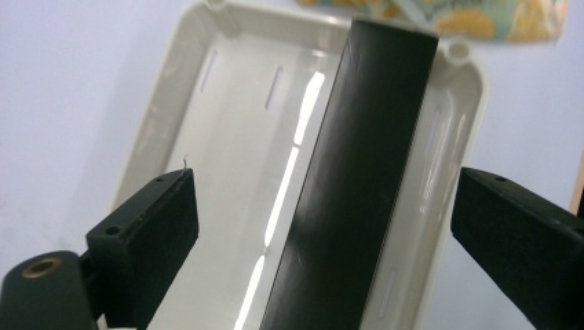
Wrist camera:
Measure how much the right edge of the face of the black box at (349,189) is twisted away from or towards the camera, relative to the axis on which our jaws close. Towards by 9°
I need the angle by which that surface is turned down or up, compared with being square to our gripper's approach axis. Up by 24°
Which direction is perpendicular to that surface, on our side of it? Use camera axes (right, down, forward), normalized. [-0.16, -0.11, -0.98]
